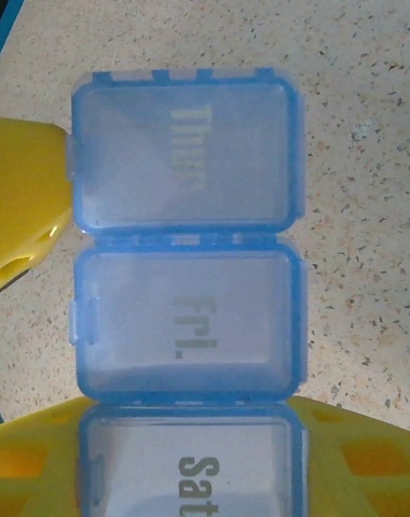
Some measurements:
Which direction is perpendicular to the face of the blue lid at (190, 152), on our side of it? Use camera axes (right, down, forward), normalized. (-0.01, 0.01, -1.00)
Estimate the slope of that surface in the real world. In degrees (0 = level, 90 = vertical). 38 degrees
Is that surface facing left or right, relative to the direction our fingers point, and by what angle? 3 degrees left
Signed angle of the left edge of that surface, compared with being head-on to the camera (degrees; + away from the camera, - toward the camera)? 3
